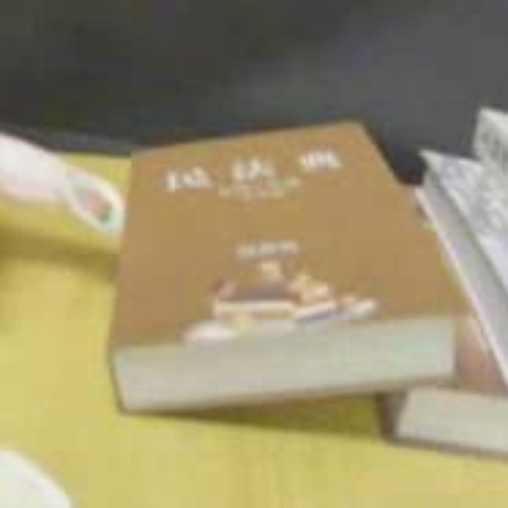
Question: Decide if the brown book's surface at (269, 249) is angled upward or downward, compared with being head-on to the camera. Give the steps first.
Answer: Normal (right, down, forward): x=-0.14, y=-0.87, z=-0.46
Result: Up.

